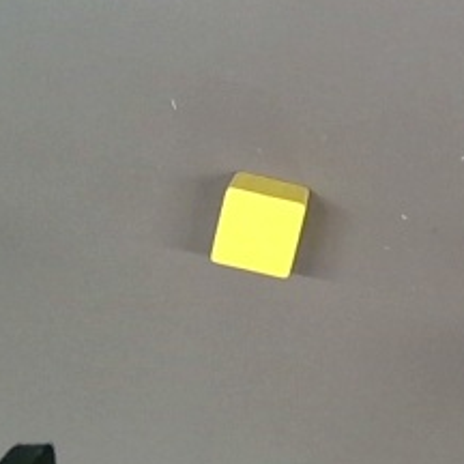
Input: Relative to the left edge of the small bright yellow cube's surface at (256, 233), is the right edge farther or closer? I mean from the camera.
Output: Closer.
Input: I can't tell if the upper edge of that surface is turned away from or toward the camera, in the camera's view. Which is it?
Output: Toward.
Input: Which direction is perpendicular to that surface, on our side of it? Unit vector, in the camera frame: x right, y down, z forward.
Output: (-0.20, 0.19, -0.96)
